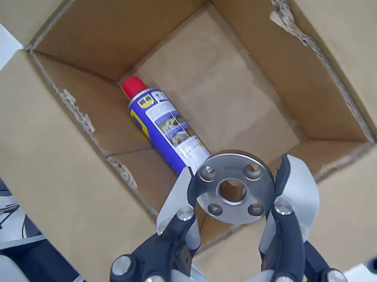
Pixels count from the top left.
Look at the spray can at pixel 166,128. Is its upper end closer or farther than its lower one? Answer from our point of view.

farther

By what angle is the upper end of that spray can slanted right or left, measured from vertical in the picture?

left by 37 degrees

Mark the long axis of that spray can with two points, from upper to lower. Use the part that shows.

128,78 and 197,170

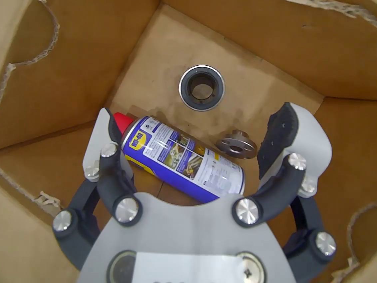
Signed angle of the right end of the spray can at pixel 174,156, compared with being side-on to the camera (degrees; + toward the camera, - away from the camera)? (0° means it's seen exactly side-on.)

-2

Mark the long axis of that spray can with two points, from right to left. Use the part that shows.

241,197 and 111,117

